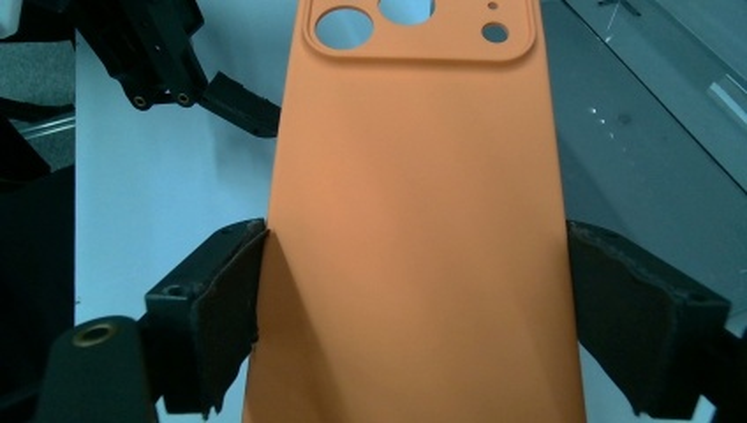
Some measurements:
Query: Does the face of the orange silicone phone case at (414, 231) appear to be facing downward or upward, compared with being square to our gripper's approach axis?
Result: Up
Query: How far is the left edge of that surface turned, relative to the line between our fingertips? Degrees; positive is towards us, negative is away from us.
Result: -2
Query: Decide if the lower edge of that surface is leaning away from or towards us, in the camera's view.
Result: Towards
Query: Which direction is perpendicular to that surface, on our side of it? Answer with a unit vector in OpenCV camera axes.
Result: [-0.03, -0.24, -0.97]
